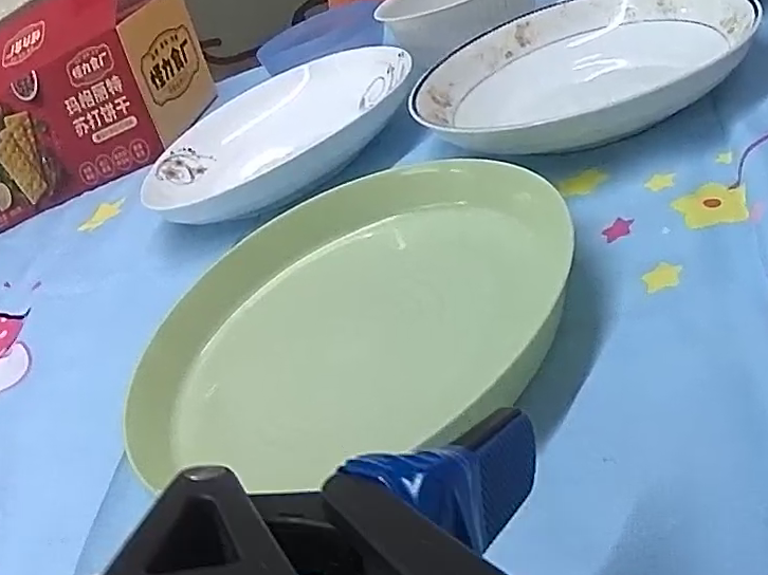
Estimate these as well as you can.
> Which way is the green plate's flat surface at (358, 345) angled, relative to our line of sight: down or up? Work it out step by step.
Normal (right, down, forward): x=-0.42, y=-0.76, z=-0.50
Result: Up
